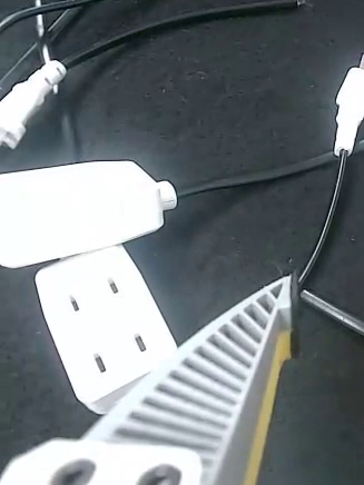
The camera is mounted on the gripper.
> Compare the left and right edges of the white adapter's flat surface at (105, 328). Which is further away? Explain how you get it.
Normal (right, down, forward): [-0.13, -0.45, -0.88]
Result: The left edge
